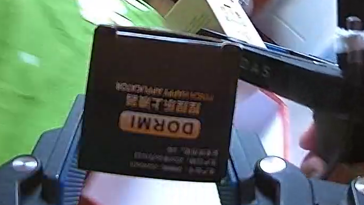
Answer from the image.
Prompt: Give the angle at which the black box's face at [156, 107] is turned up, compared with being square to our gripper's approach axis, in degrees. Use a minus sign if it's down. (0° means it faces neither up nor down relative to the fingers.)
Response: 22

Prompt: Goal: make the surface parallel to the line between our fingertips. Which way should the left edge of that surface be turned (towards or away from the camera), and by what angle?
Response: Turn it 4 degrees towards the camera.

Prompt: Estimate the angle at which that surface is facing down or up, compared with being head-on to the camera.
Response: 9 degrees down.

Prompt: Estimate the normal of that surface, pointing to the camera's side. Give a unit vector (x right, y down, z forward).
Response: (0.05, 0.14, -0.99)

